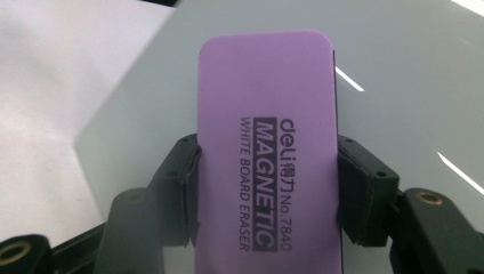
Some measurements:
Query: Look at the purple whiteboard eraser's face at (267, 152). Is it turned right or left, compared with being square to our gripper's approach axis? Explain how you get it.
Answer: Normal (right, down, forward): (-0.14, -0.14, -0.98)
Fingers: (-0.01, -0.31, 0.95)
Result: Left
